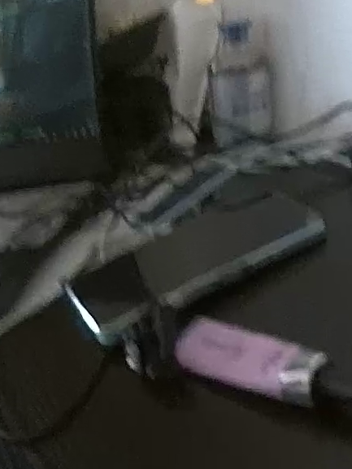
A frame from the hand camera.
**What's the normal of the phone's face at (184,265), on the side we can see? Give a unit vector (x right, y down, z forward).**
x=-0.20, y=-0.88, z=-0.44

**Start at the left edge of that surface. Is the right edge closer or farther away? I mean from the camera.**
Closer.

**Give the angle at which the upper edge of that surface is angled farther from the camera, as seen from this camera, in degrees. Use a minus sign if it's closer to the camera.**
61

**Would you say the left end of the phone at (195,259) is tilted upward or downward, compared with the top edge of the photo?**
Down.

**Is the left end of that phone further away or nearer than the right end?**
Nearer.

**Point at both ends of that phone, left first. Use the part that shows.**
(76,318) and (318,206)

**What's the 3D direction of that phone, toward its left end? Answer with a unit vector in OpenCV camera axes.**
x=-0.88, y=0.35, z=-0.32

